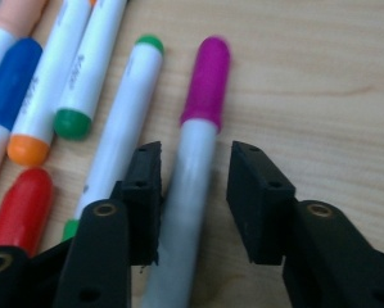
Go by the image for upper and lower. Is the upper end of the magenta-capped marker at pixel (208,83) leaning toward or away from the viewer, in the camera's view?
away from the viewer

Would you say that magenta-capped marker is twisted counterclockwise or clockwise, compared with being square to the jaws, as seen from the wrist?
clockwise

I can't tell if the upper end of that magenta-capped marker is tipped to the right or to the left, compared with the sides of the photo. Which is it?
to the right

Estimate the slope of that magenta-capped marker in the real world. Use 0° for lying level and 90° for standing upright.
3°

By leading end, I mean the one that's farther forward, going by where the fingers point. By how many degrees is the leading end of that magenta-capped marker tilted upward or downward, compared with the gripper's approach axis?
46° upward

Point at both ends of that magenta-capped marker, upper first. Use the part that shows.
(217,36) and (199,127)

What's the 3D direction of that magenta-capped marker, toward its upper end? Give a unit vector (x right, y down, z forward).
x=0.18, y=-0.88, z=0.45

